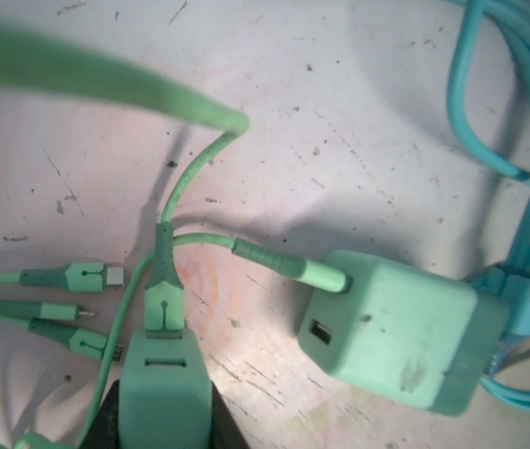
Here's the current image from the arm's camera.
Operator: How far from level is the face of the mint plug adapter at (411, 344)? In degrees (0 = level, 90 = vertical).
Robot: 2°
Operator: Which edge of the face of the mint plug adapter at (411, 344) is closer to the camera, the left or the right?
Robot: Left
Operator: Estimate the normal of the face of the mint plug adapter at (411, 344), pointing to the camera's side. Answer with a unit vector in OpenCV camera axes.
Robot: [0.34, 0.01, -0.94]
